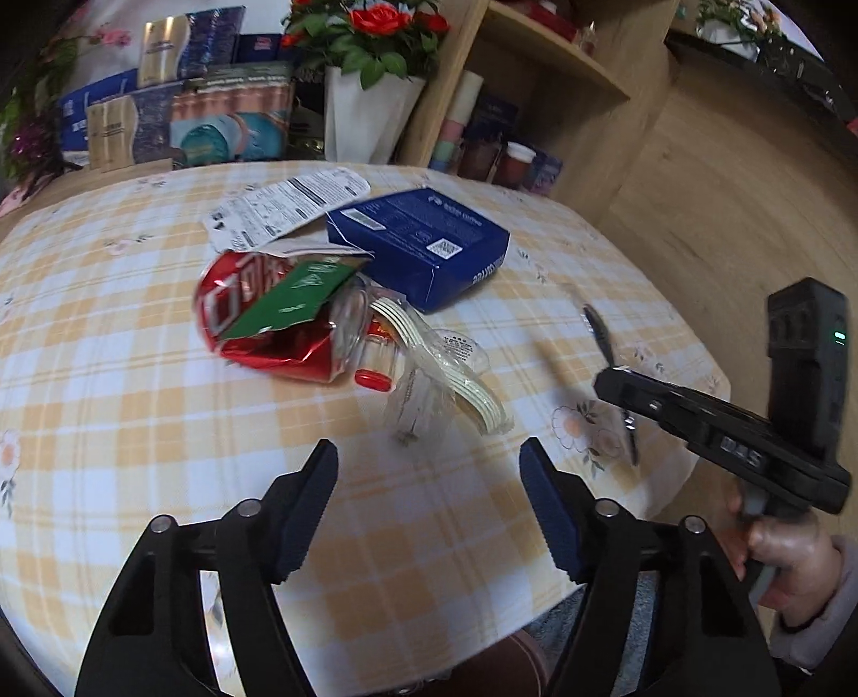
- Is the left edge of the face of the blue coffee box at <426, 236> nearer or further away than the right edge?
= Nearer.
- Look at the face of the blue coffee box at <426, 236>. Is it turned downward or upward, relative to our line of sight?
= Upward.
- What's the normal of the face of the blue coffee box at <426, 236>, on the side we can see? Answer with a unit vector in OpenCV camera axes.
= (0.30, -0.64, -0.71)
